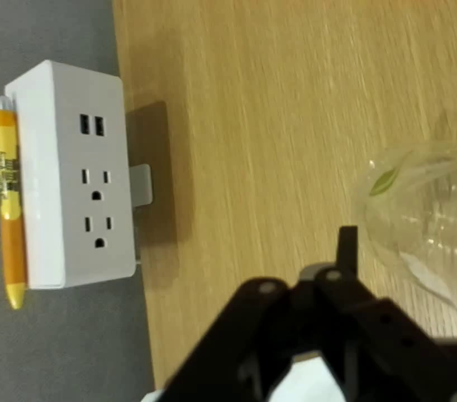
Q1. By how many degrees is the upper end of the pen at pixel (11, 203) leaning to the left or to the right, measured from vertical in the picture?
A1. 3 deg to the left.

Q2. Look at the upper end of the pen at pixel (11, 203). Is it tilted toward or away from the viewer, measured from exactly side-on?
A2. Away from the viewer.

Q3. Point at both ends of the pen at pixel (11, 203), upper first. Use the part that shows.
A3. (6, 96) and (16, 309)

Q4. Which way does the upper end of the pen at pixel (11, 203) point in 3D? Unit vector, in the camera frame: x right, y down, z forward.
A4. (-0.09, -0.99, 0.13)

